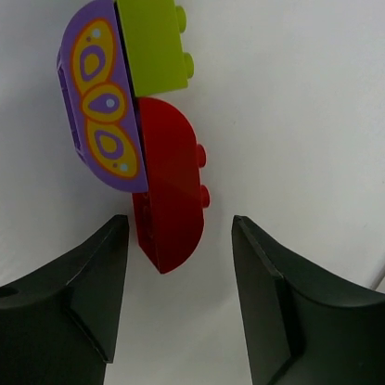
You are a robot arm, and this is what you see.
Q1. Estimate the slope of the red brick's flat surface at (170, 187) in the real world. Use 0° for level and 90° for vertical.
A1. 4°

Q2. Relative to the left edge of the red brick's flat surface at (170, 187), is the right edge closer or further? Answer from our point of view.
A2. further

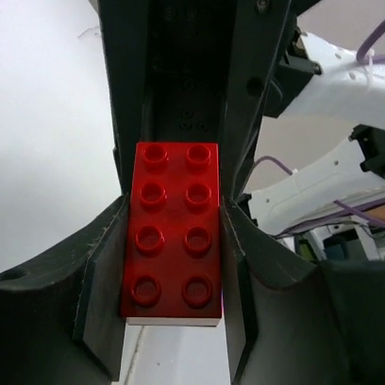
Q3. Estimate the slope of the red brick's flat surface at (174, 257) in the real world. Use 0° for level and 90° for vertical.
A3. 57°

